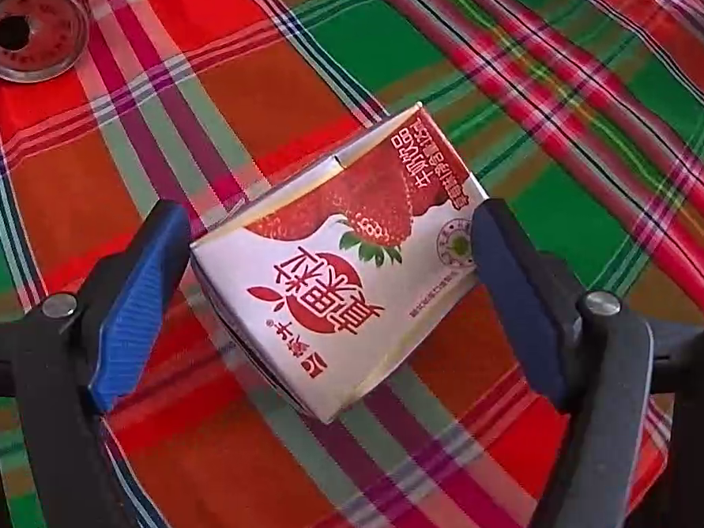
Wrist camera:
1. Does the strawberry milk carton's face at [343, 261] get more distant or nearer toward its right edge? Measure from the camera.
more distant
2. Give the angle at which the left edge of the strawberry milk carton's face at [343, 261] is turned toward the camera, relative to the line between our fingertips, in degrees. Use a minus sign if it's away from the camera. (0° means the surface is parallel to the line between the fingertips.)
17
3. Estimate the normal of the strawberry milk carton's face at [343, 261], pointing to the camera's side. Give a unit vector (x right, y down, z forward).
x=0.33, y=-0.22, z=-0.92
